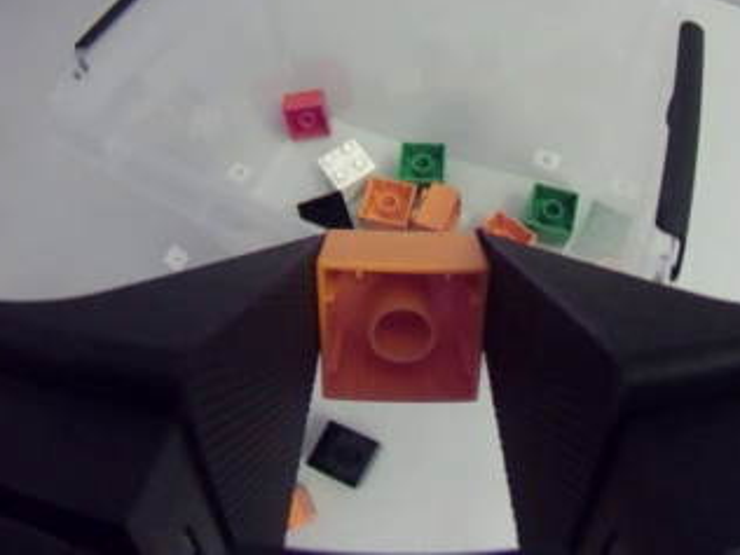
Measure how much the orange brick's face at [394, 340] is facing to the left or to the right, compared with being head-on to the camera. left by 4 degrees
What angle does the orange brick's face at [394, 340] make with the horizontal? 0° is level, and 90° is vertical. 44 degrees
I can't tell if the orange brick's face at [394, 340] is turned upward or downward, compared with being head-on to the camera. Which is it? down
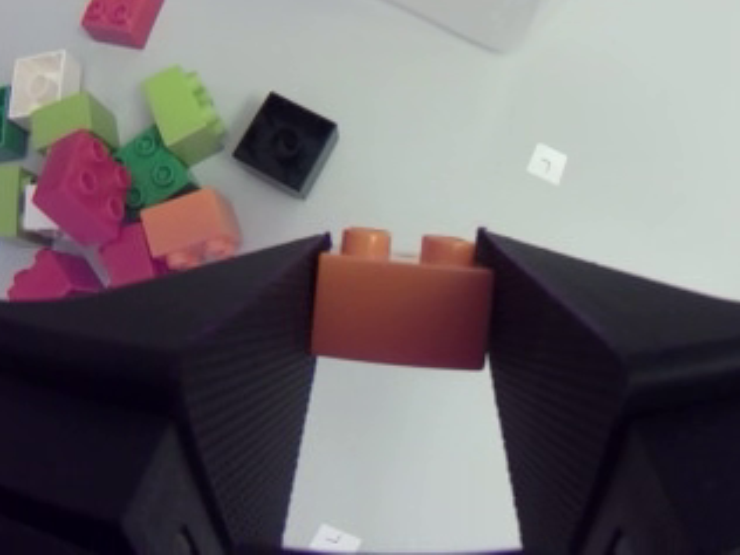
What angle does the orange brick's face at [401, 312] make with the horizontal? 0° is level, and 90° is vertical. 18 degrees
